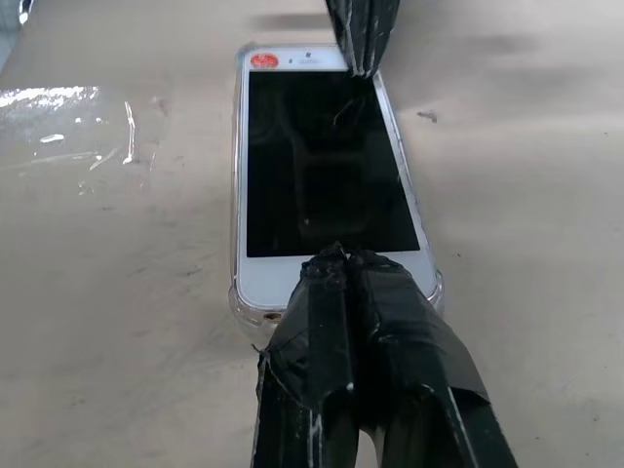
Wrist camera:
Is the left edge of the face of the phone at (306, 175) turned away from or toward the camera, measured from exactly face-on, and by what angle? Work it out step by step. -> Normal (right, down, forward): x=0.06, y=-0.52, z=-0.85
Result: Toward by 4 deg
